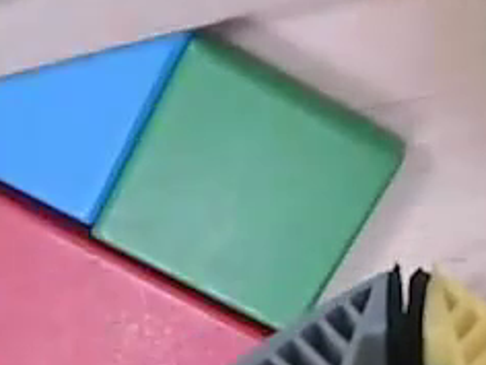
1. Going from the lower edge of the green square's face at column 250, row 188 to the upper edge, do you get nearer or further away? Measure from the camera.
nearer
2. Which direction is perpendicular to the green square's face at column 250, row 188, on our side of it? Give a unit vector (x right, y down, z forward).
x=-0.22, y=0.31, z=-0.93
